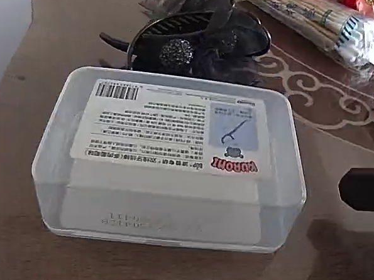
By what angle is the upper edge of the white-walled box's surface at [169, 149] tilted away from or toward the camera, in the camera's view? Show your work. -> Normal (right, down, forward): x=0.09, y=-0.65, z=-0.75
Result: 39° away from the camera
